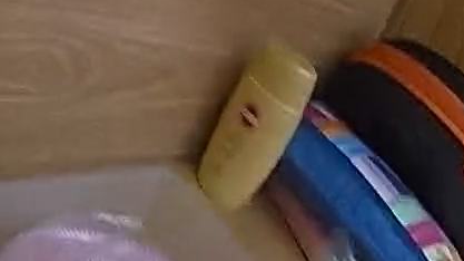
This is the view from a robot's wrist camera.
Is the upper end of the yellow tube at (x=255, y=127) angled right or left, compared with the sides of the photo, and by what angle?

24° right

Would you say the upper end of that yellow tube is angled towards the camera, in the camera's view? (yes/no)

Yes

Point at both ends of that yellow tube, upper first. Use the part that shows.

(x=290, y=47) and (x=217, y=207)

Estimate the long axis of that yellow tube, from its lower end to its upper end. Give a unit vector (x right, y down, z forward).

(0.40, -0.84, -0.37)

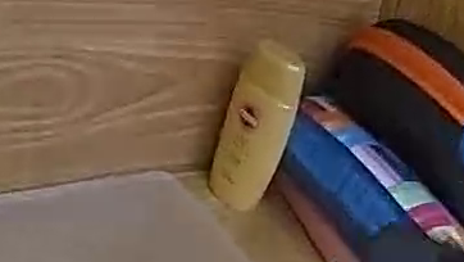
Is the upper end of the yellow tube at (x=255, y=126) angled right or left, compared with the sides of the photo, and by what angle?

19° right

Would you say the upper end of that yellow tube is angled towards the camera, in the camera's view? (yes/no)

Yes

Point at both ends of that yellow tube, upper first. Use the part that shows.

(x=281, y=45) and (x=226, y=206)

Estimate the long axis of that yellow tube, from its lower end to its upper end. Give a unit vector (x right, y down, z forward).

(0.33, -0.85, -0.41)

